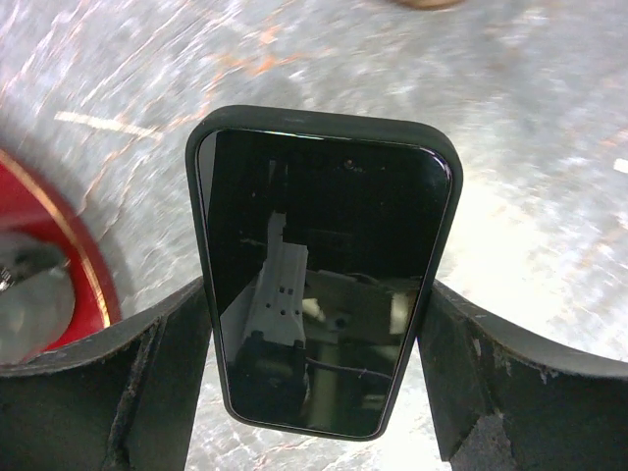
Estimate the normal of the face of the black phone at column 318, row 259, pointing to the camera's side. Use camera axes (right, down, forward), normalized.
x=-0.14, y=0.52, z=-0.85
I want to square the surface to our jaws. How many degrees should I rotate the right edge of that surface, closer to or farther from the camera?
Turn it 7° farther from the camera.
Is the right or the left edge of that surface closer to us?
Right.
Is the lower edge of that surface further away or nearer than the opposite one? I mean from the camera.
Further away.
